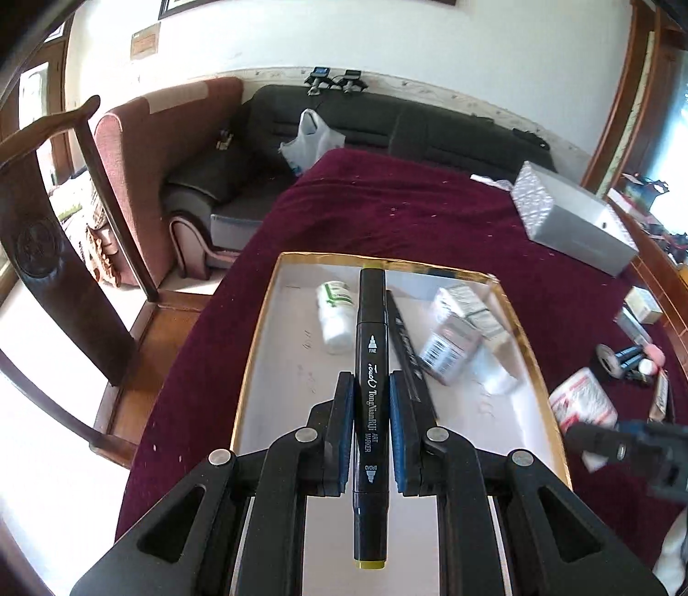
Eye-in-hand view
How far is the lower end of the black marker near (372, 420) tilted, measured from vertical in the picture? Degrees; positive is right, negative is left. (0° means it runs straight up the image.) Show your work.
Ends: lower (370, 568); upper (373, 269)
Result: 0
